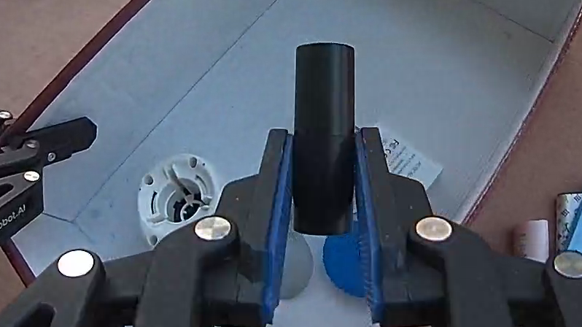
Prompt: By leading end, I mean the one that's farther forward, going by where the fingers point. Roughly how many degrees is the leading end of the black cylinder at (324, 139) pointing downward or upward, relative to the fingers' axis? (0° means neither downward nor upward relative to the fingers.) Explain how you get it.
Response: Ends: upper (328, 42); lower (319, 235)
Axis, lower to upper (right, down, forward): [0.06, -1.00, 0.00]
Fingers: [0.06, -0.53, 0.84]
Result: 57 degrees upward

